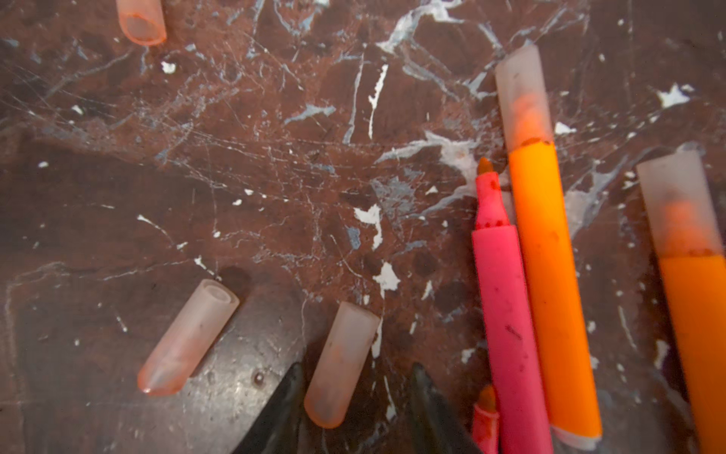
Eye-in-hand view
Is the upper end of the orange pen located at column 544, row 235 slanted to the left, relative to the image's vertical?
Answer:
yes
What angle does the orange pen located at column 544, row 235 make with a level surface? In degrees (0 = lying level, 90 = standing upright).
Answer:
0 degrees
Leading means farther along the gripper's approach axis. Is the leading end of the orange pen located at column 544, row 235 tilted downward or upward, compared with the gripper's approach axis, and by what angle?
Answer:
up by 56 degrees
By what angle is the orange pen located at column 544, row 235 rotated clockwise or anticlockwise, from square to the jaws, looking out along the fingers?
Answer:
anticlockwise by 6 degrees
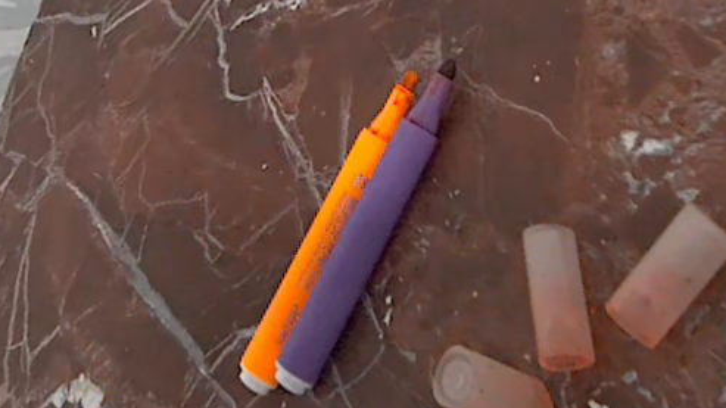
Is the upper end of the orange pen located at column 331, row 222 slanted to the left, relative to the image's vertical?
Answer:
no
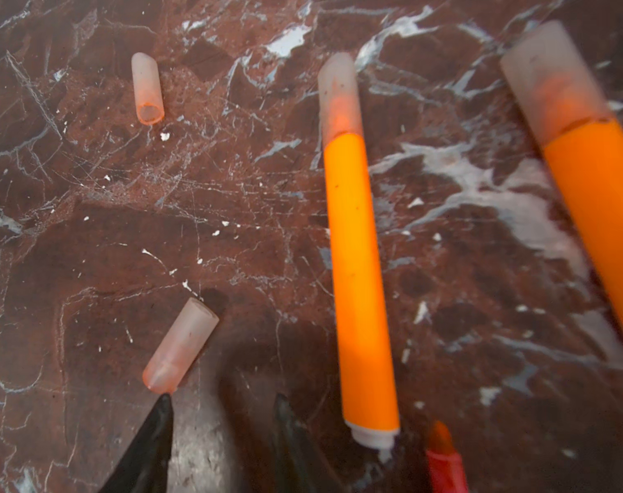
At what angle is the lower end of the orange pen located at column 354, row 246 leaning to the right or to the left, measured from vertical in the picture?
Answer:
right by 6 degrees
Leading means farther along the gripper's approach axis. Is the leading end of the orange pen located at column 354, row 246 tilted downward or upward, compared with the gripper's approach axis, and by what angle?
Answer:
up by 49 degrees
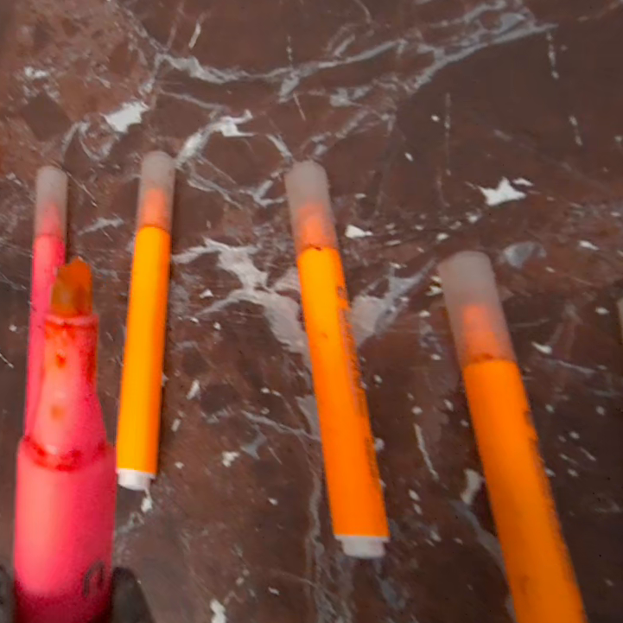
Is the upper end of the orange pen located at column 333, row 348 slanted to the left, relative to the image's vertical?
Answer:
yes
